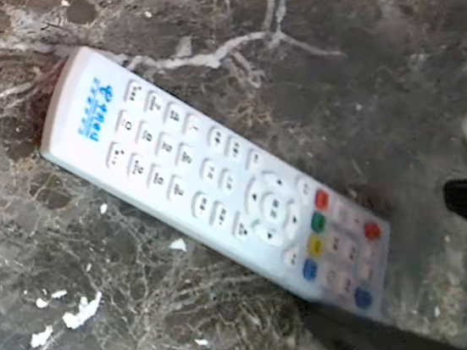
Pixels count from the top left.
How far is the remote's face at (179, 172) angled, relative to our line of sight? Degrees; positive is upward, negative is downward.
6
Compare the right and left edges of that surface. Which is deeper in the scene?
right
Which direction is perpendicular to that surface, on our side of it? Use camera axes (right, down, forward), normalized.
[0.75, -0.08, -0.66]
